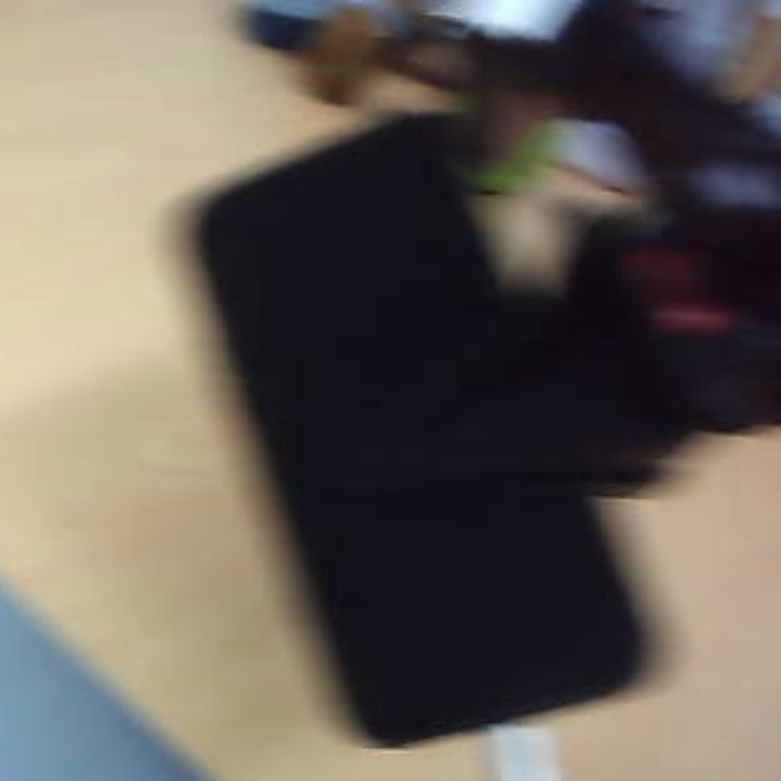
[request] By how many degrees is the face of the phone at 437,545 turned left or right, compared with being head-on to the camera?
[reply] Right by 14 degrees
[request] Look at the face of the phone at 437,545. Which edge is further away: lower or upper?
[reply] The upper edge
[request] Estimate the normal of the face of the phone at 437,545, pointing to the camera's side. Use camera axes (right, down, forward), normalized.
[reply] [0.18, -0.43, -0.89]
